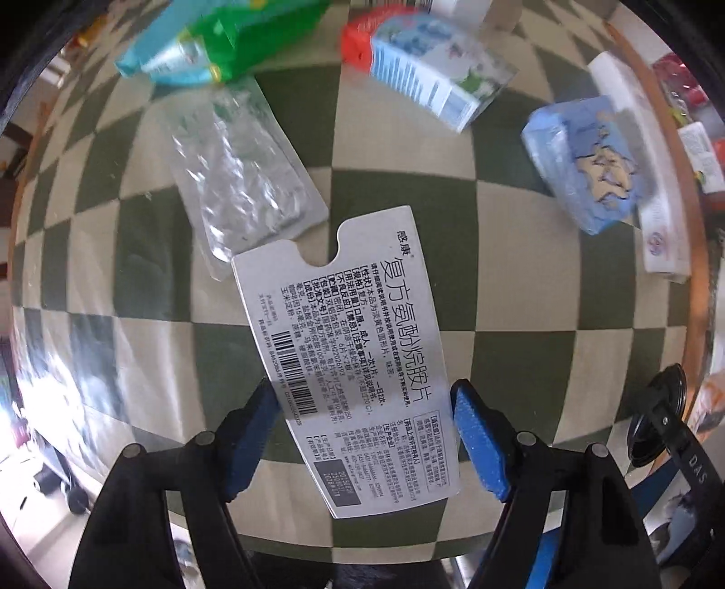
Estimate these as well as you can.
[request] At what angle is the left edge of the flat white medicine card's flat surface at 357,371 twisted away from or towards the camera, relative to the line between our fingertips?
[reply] Towards by 1 deg.
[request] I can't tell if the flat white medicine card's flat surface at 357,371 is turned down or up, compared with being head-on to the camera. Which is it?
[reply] Down.
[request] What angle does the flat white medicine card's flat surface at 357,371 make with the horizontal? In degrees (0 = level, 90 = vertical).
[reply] 5 deg.
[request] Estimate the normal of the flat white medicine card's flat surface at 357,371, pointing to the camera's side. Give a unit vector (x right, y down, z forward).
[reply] x=0.02, y=0.11, z=-0.99
